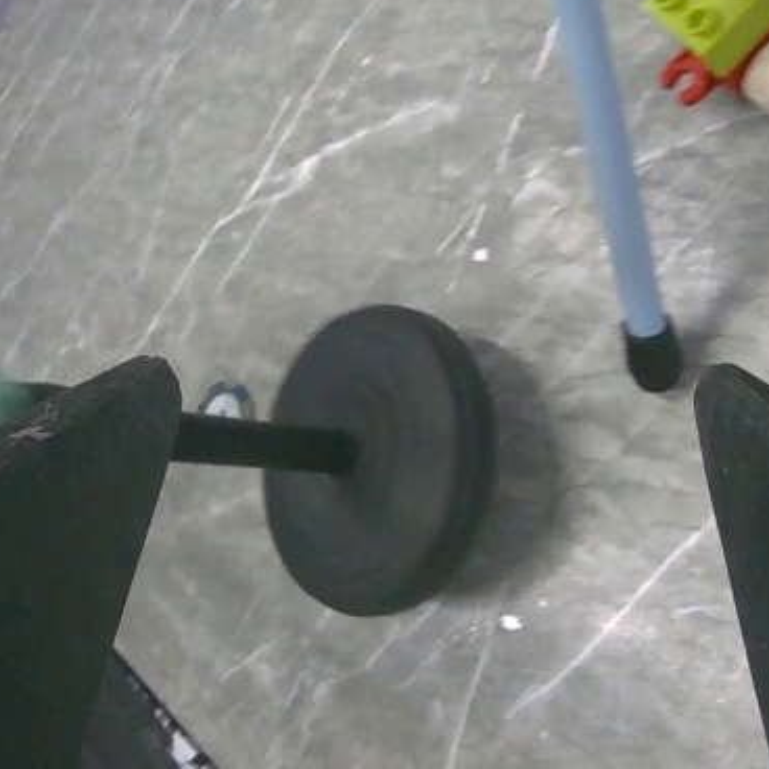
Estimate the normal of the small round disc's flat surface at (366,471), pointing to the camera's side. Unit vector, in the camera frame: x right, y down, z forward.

(-0.68, -0.12, -0.72)

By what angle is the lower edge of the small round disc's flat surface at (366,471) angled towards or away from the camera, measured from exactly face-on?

4 deg towards the camera.

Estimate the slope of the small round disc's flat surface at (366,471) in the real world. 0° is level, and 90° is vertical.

3 deg.

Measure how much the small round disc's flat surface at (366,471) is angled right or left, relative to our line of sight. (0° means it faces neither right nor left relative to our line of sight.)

44 deg left.

